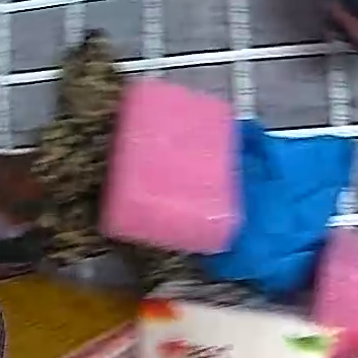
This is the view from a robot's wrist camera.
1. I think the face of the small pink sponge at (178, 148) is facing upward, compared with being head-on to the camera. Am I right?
Yes.
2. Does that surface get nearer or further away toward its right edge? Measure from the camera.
Further away.
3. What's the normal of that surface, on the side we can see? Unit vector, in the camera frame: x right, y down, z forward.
[0.30, -0.67, -0.68]
